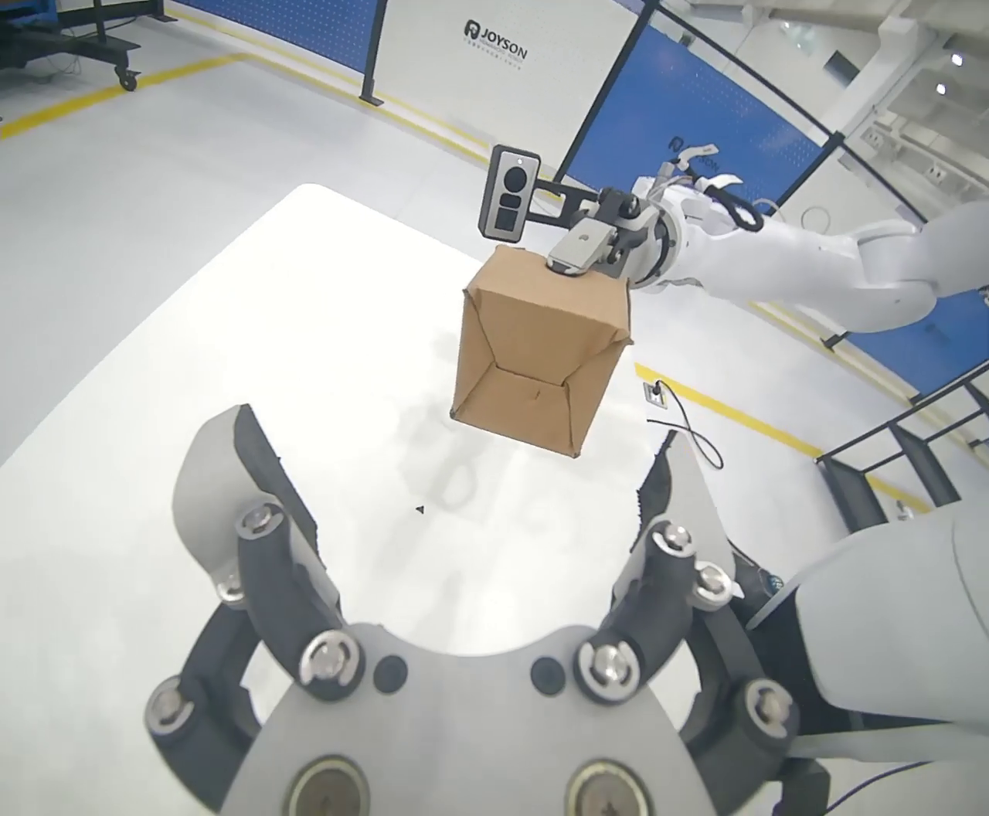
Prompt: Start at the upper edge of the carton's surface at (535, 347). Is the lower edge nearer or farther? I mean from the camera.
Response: farther

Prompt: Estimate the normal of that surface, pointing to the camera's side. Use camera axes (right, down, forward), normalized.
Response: x=-0.25, y=0.59, z=-0.77

